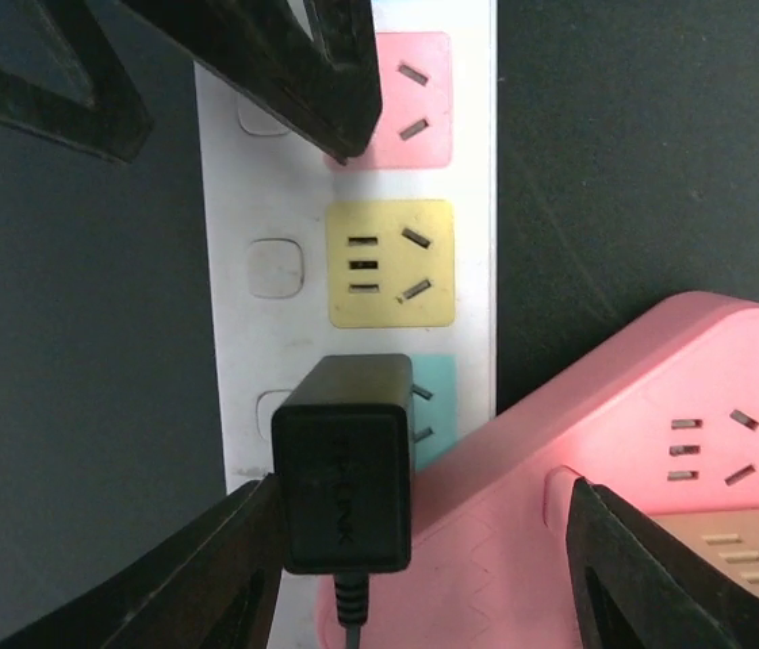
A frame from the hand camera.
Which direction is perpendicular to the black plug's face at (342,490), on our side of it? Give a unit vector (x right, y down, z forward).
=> x=-0.10, y=0.17, z=-0.98
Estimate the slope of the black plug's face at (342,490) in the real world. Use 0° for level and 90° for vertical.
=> 19 degrees
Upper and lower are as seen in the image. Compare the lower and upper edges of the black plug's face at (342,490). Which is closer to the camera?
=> the upper edge
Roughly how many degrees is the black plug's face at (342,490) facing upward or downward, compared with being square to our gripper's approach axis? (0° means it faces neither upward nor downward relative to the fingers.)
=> 15 degrees upward
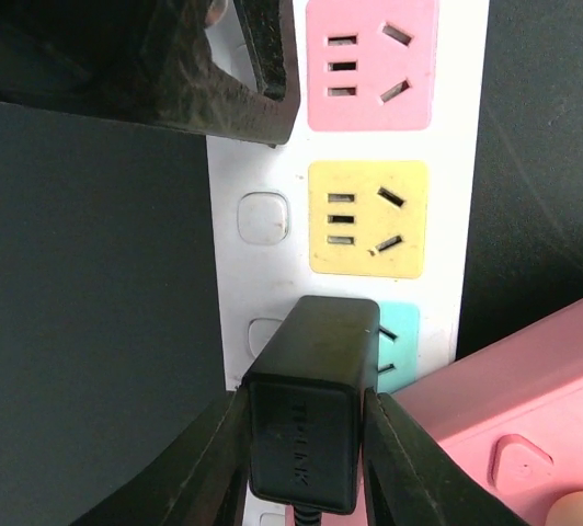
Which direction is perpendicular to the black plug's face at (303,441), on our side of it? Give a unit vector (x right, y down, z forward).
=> x=-0.23, y=0.30, z=-0.92
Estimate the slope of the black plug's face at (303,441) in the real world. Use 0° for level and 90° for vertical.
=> 2 degrees
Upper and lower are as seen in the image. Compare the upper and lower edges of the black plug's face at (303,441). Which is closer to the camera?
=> the upper edge
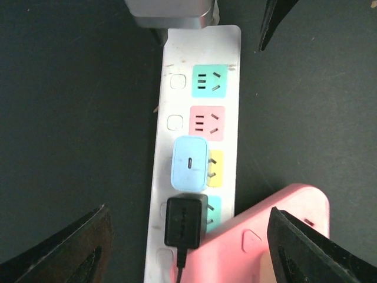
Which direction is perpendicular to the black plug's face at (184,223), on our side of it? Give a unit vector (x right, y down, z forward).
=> x=-0.08, y=-0.13, z=-0.99
